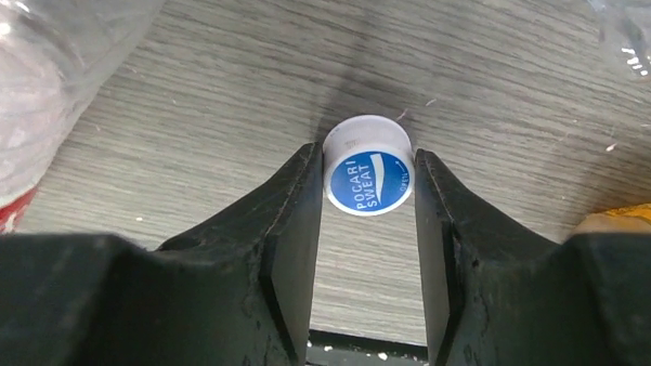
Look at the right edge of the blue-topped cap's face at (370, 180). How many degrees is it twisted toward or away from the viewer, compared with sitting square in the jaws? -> Away by 7 deg
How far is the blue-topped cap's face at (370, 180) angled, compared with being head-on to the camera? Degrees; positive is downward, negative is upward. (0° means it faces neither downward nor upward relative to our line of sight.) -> 35
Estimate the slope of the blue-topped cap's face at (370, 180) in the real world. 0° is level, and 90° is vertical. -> 6 deg
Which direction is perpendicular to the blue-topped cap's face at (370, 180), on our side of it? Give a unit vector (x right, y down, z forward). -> [0.02, 0.57, -0.82]
